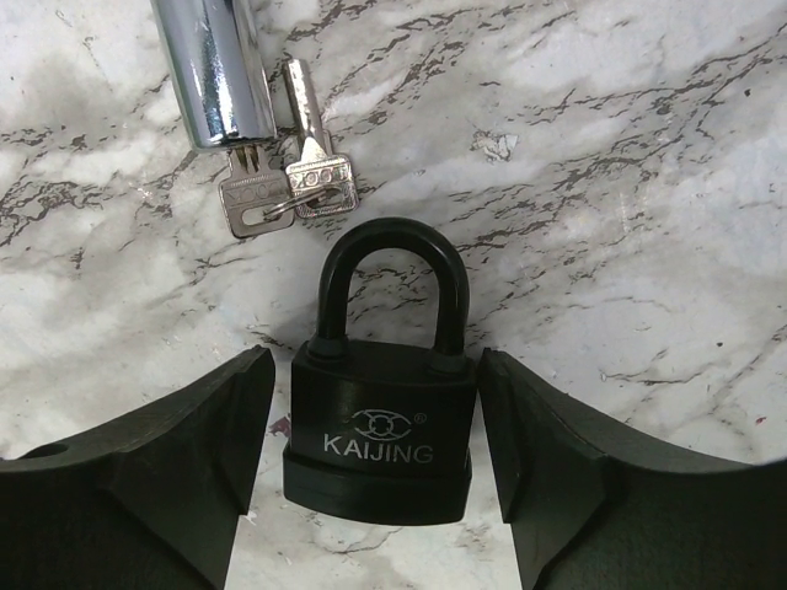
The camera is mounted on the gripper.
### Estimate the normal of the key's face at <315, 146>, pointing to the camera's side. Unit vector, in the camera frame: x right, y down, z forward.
x=0.01, y=0.28, z=-0.96

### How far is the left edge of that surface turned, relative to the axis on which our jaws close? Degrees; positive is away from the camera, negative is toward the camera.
-1

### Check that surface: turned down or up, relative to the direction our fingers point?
up

